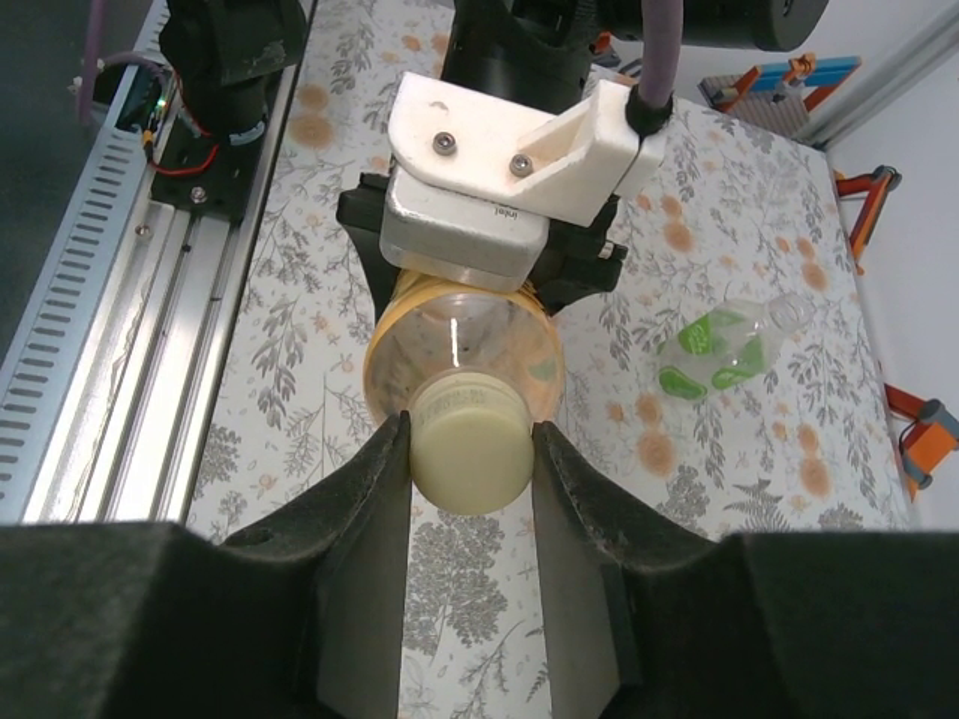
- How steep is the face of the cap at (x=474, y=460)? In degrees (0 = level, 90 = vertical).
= 44°.
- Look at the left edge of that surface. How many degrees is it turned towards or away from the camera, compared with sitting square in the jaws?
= 6° towards.
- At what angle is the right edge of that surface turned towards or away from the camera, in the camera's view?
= 5° away.
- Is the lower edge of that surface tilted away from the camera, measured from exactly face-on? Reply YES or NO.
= YES
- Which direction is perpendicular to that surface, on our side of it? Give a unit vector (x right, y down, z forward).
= (0.09, 0.34, -0.94)
